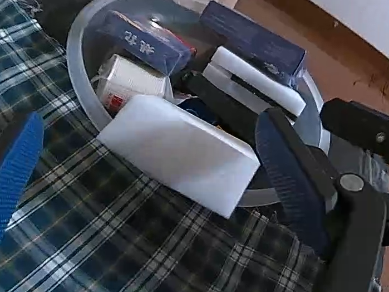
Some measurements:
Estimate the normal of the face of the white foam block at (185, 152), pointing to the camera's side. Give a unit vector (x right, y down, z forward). x=-0.04, y=0.14, z=-0.99
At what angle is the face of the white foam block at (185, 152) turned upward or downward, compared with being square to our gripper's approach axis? up by 29°
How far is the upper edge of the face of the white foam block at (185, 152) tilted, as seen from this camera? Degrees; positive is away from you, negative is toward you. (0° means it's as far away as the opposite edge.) -9
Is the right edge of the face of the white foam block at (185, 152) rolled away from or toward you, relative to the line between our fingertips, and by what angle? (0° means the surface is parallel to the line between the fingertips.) toward by 11°
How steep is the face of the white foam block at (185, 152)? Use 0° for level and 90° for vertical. 50°
